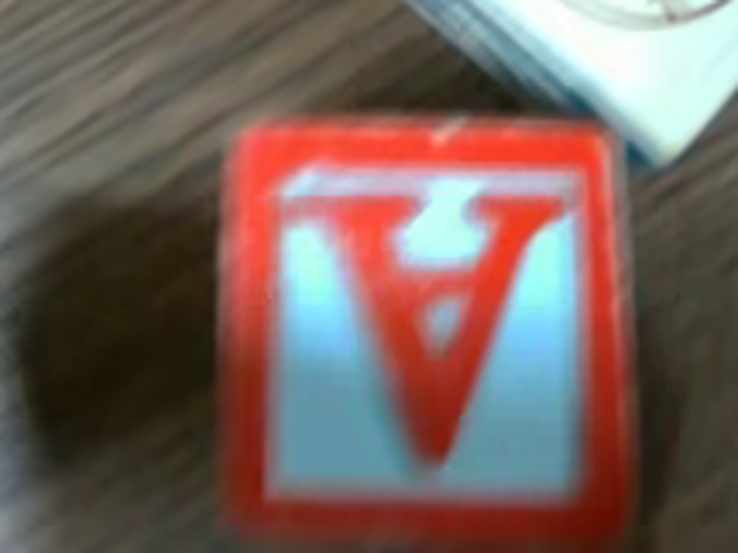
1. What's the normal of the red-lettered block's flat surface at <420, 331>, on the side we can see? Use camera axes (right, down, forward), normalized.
x=-0.02, y=0.06, z=-1.00
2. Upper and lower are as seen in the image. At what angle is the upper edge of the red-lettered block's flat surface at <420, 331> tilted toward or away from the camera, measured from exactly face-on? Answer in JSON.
{"direction": "toward", "degrees": 6}
